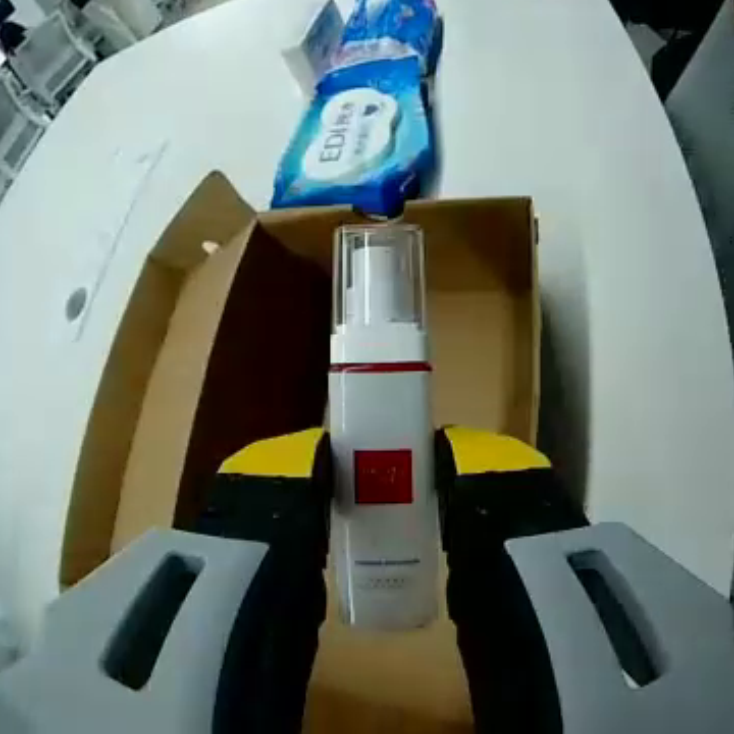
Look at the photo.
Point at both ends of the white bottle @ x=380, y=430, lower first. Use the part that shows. x=387, y=628 and x=375, y=225
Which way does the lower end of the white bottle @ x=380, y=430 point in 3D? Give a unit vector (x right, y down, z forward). (0.02, 0.99, -0.10)
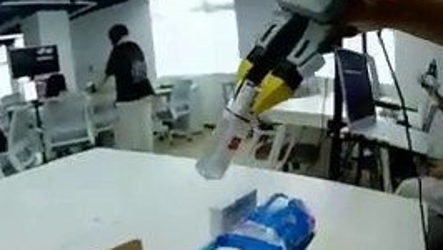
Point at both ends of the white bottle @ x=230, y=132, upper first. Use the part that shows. x=252, y=85 and x=208, y=178
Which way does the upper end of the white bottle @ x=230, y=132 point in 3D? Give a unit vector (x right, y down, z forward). (0.41, -0.90, -0.16)
